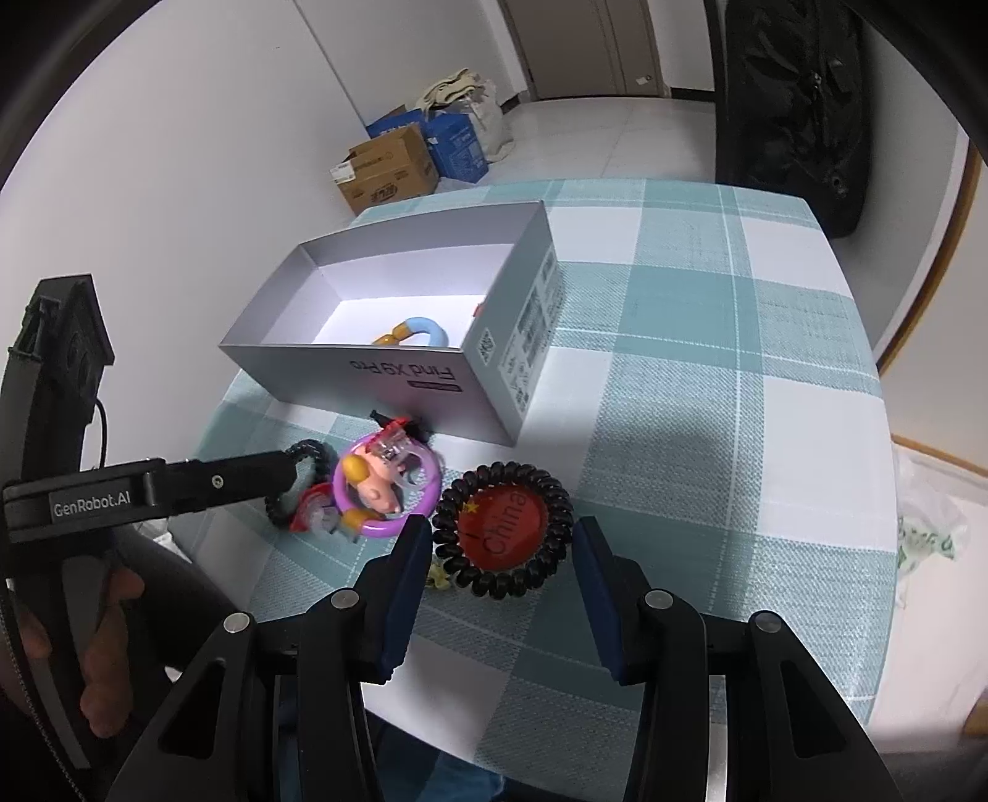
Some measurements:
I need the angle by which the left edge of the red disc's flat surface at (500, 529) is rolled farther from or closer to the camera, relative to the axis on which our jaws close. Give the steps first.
Normal (right, down, forward): [-0.17, -0.56, -0.81]
Line between the fingertips: [1.00, 0.00, -0.02]
Result: farther by 9°
